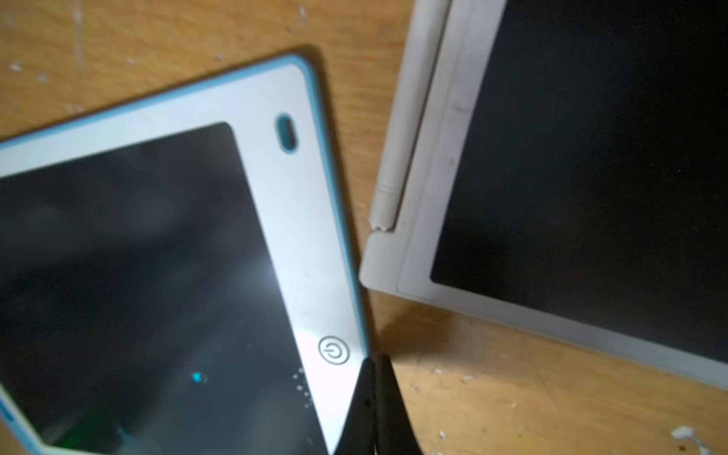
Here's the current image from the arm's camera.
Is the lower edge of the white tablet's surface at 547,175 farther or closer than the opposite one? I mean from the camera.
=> farther
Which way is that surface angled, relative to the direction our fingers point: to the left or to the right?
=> left
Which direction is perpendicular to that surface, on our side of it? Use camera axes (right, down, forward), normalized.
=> [-0.20, 0.33, -0.92]
